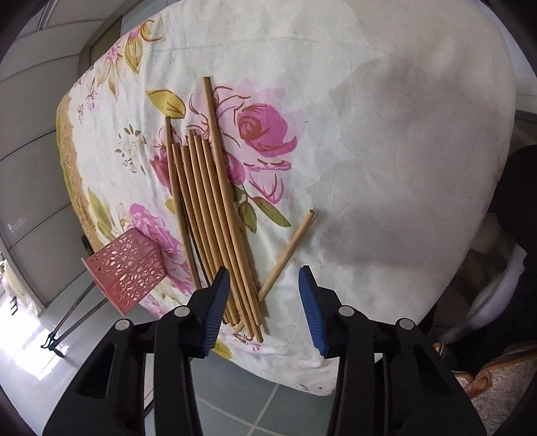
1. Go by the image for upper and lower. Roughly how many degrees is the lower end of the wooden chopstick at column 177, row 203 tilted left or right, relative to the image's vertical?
Right by 11°
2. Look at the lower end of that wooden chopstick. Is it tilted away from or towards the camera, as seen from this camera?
Away from the camera
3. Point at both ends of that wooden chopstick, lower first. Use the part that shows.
column 199, row 289 and column 166, row 116
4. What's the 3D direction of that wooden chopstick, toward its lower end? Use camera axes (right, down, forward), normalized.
[-0.04, 0.84, 0.53]
